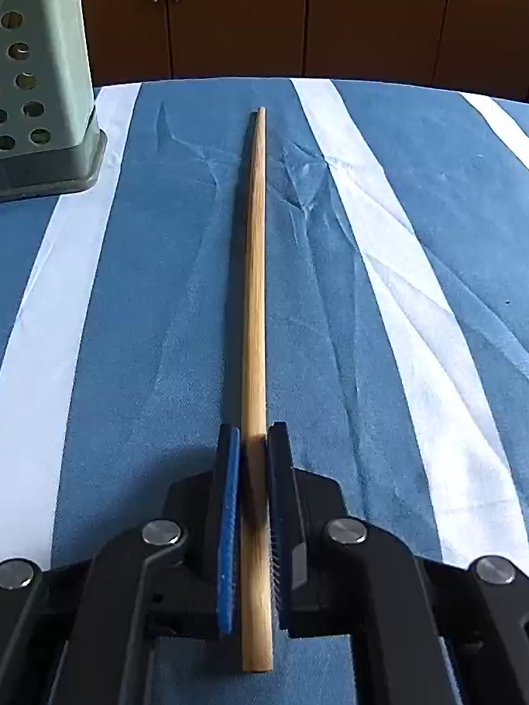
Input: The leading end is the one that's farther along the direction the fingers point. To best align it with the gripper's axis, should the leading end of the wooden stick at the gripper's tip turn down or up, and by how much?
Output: turn it down by 33°
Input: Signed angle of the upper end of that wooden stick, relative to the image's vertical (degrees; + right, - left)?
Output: 0
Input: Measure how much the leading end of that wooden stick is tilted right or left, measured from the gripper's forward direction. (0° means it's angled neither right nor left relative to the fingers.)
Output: 0°
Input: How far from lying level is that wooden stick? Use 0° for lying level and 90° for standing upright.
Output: 2°
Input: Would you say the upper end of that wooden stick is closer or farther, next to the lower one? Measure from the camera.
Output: farther
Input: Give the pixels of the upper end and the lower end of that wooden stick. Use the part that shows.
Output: x=256, y=107 and x=253, y=672
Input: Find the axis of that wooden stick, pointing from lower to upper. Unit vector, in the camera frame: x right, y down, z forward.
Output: x=-0.01, y=-0.79, z=0.61
